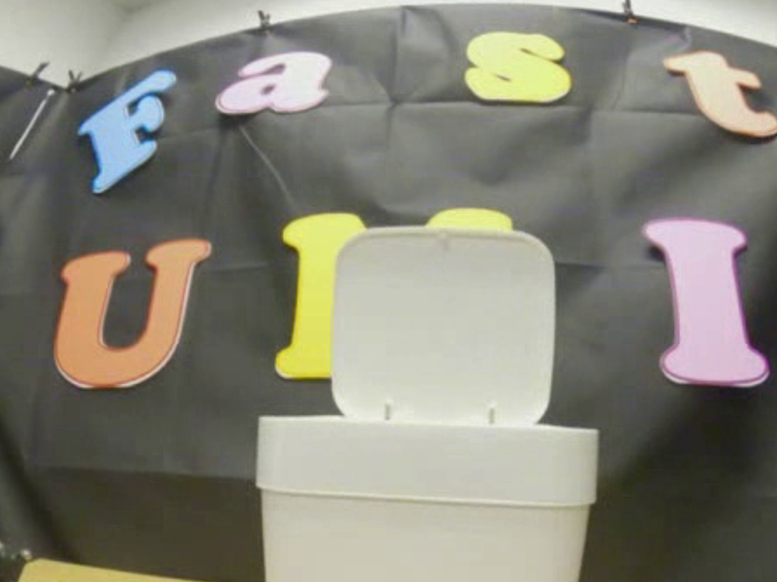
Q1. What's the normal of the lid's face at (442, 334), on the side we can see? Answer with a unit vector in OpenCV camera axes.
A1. [-0.13, -0.21, -0.97]

